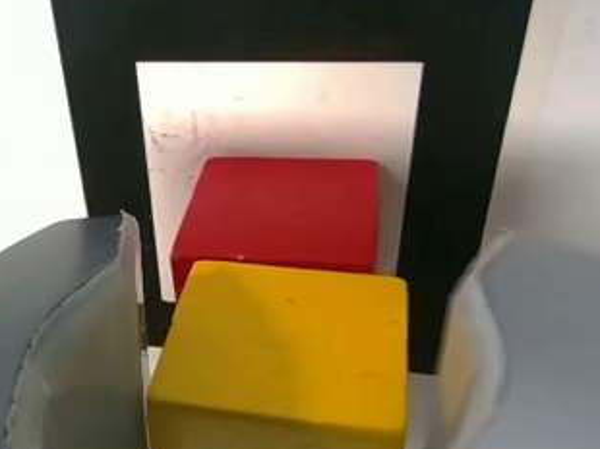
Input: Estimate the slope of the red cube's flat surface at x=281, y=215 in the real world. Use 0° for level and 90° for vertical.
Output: 90 degrees
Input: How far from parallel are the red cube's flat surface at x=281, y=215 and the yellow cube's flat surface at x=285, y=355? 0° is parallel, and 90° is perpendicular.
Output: 4 degrees
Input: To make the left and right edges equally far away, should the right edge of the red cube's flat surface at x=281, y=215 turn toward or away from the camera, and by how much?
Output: 0 degrees
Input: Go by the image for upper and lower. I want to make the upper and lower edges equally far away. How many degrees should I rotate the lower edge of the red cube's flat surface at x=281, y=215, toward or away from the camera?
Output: turn it 57 degrees away from the camera
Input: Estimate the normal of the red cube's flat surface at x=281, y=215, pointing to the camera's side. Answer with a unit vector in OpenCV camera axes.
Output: (0.01, -0.83, -0.56)
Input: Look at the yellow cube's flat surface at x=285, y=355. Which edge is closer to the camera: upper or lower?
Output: the lower edge
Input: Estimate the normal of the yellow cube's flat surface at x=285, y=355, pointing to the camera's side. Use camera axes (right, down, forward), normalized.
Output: (0.02, -0.79, -0.61)
